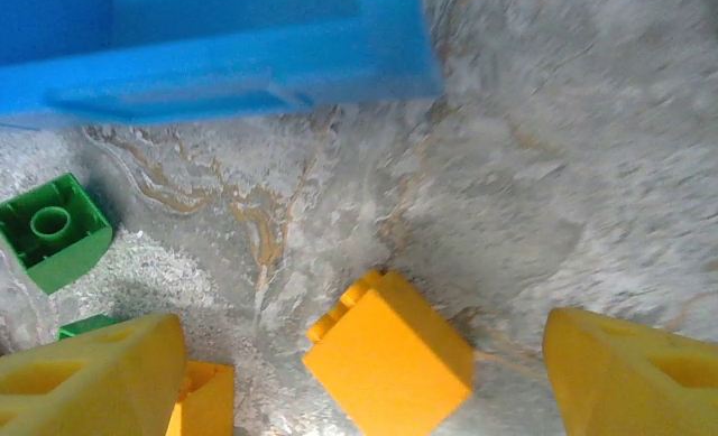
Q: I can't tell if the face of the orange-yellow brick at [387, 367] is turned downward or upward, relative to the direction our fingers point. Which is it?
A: up
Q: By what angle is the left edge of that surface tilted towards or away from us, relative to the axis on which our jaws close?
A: away by 15°
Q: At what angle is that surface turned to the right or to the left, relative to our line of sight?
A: left by 12°
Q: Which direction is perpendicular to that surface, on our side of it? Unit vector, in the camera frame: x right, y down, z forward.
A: [-0.26, 0.06, -0.96]
